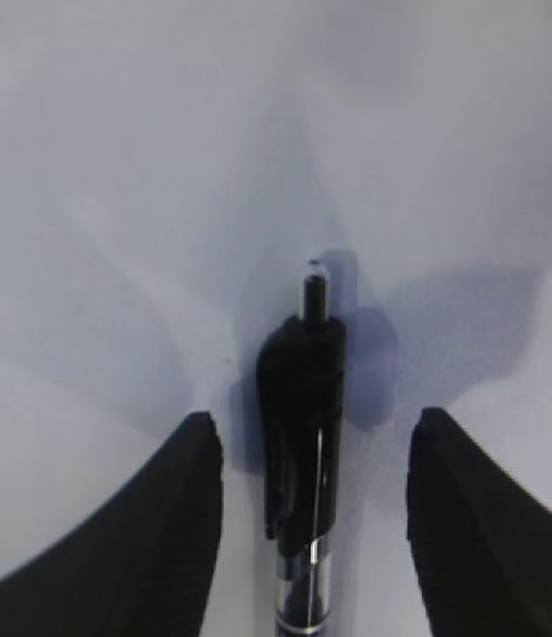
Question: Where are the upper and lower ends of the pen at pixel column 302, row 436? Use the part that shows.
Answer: column 307, row 261 and column 297, row 636

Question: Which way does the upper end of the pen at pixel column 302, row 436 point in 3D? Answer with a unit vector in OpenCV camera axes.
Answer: x=0.01, y=-0.93, z=-0.37

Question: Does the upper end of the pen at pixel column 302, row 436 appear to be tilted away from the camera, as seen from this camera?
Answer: No

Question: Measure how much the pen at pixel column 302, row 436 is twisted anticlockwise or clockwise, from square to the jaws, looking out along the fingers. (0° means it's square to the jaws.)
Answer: 1 deg clockwise

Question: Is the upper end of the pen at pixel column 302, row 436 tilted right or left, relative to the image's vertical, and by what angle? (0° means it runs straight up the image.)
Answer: 1 deg right

